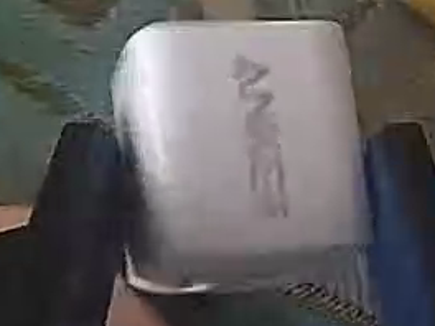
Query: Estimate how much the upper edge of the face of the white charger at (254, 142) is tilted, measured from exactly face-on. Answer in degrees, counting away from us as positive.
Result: 9
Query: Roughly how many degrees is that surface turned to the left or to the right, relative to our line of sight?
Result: 12 degrees to the right
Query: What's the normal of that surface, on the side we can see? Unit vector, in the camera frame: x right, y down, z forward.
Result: (0.16, -0.14, -0.98)
